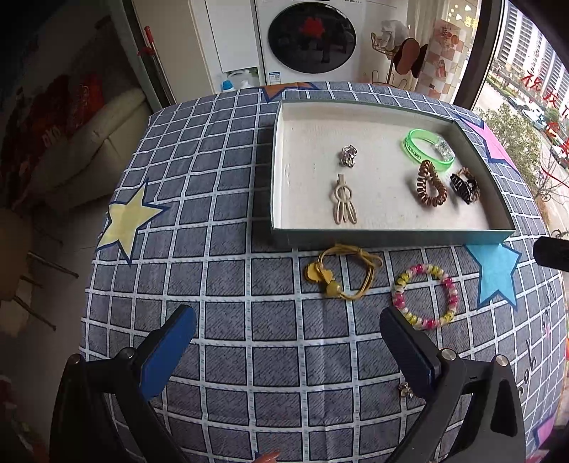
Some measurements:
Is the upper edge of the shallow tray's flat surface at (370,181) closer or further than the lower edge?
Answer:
further
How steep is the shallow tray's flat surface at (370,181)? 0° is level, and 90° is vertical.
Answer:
0°
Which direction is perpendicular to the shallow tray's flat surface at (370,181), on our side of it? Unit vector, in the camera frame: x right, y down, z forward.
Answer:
(-0.08, -0.47, -0.88)
